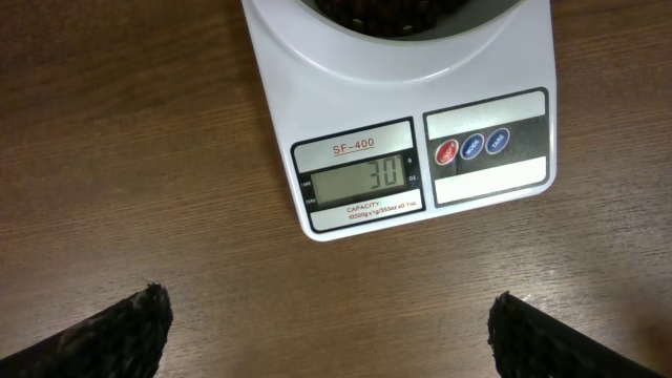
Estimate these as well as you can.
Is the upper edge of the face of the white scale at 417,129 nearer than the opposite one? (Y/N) Y
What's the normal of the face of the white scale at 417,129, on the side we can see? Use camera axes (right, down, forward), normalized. [0.03, 0.31, -0.95]
